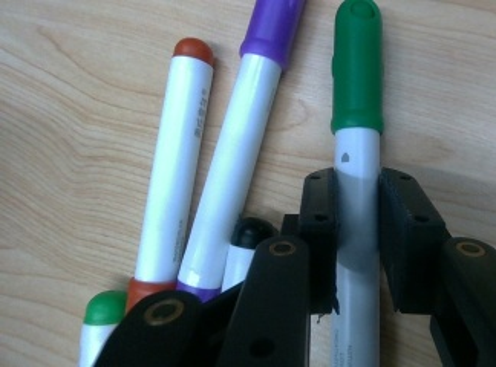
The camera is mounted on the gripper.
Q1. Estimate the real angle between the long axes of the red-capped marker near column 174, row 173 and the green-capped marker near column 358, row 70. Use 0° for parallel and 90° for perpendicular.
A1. 1 degree

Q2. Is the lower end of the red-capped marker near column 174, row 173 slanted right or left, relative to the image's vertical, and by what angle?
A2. Left by 8 degrees

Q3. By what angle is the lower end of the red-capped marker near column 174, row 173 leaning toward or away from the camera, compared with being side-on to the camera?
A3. Toward by 5 degrees

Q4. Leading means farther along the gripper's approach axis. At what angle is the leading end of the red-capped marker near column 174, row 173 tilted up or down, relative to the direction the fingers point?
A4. Up by 66 degrees

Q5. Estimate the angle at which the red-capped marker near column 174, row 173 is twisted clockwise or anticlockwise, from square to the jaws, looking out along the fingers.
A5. Clockwise by 6 degrees

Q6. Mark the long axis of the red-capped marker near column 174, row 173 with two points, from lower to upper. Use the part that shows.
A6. column 154, row 311 and column 194, row 38

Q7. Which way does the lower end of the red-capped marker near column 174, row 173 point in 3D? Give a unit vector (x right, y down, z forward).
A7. (-0.12, 0.99, -0.08)

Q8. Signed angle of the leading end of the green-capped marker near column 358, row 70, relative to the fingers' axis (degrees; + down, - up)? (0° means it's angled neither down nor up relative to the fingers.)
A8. -67

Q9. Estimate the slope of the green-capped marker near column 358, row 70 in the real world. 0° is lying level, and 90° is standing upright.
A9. 0 degrees

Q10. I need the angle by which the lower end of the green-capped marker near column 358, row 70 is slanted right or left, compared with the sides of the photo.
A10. Left by 4 degrees

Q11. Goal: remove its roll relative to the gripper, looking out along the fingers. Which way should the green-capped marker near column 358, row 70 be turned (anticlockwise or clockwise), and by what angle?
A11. Turn it anticlockwise by 5 degrees

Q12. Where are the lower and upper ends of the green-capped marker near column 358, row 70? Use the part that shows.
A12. column 353, row 133 and column 363, row 0

